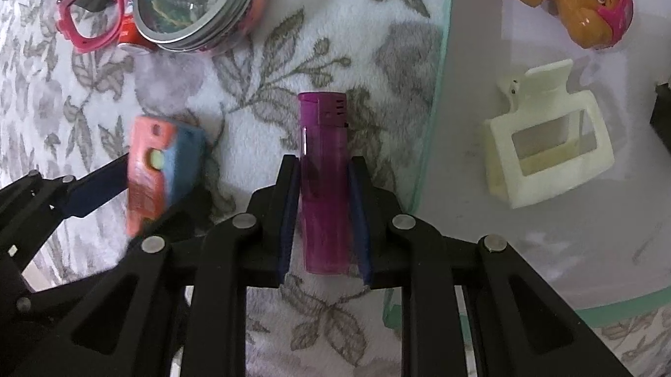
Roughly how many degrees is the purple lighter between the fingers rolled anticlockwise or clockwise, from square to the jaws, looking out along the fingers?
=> anticlockwise by 1°
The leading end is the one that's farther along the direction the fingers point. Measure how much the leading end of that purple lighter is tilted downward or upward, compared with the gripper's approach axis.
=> up by 68°
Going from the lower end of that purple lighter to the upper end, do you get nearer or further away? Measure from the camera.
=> nearer
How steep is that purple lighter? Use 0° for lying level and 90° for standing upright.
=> 1°
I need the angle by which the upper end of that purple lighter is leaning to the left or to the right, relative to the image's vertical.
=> left by 1°
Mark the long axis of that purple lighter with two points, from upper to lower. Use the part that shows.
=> 323,92 and 325,274
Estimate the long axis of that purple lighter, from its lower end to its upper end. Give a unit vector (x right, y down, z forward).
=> [-0.01, -0.98, -0.21]
